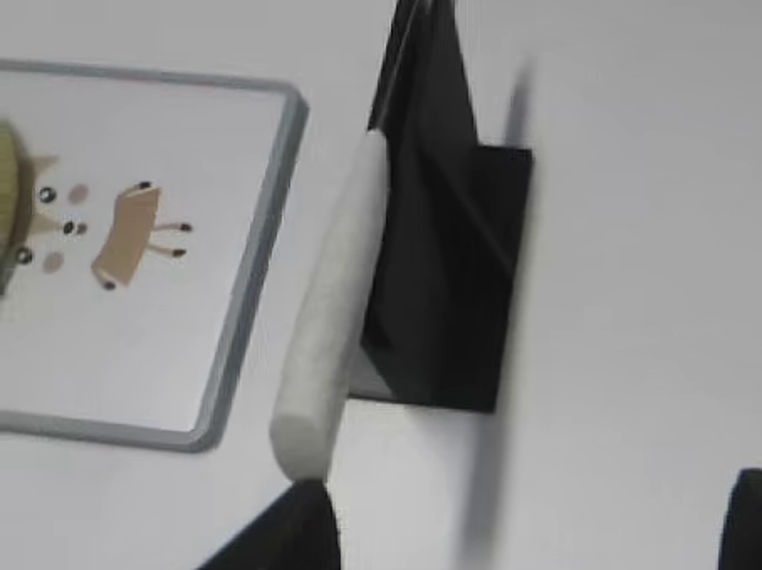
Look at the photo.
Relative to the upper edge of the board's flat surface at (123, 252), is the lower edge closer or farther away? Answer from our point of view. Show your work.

Normal (right, down, forward): x=-0.23, y=-0.43, z=-0.87
Result: Closer

